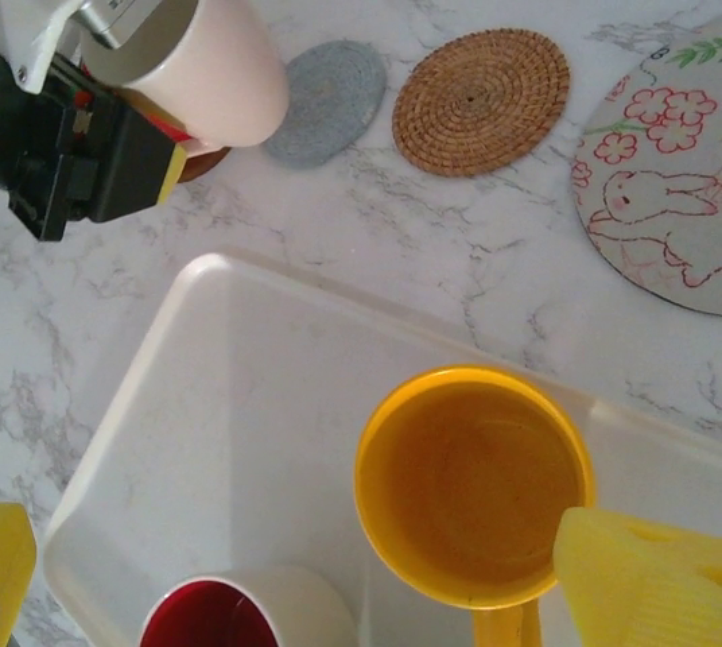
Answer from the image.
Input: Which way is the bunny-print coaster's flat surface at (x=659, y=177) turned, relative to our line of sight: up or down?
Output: up
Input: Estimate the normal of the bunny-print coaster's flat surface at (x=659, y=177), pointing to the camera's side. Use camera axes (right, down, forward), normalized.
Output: (-0.35, -0.30, -0.89)
